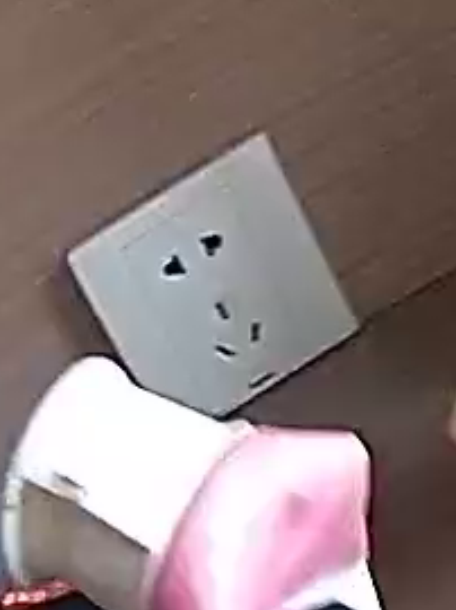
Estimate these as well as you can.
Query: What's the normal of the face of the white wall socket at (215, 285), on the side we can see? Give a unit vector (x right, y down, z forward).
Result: x=0.03, y=0.32, z=-0.95
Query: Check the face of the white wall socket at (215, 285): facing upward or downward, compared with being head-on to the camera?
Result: Downward
